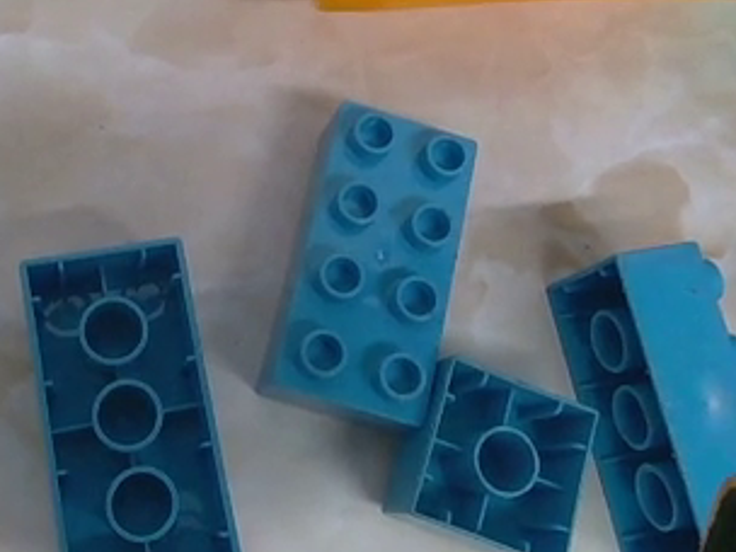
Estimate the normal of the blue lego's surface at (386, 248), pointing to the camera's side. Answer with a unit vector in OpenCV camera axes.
[0.26, -0.24, -0.93]
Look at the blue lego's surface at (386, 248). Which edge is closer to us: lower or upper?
lower
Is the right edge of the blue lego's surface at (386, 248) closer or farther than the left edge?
farther
